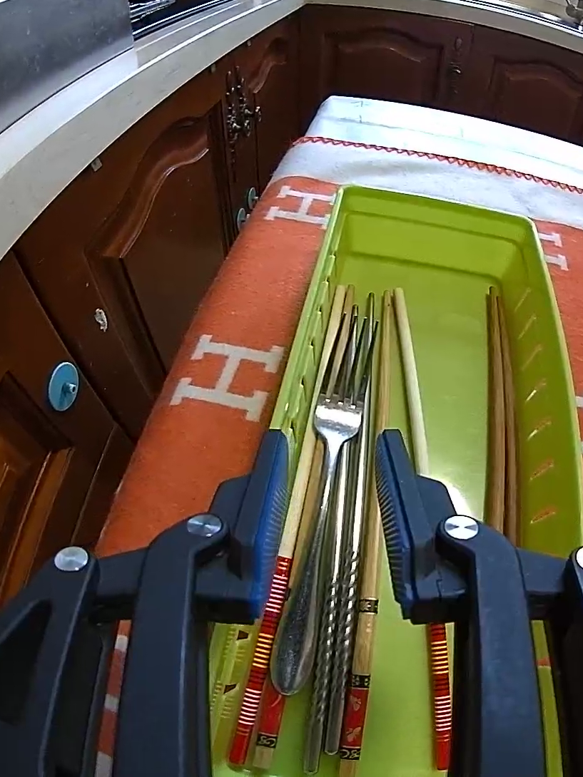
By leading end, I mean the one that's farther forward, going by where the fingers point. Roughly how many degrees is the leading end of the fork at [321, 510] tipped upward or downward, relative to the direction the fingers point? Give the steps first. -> Ends: upper [355, 321]; lower [284, 694]
Axis, lower to upper (right, down, forward): (0.21, -0.83, 0.52)
Fingers: (0.06, -0.38, 0.92)
Result: upward by 35°
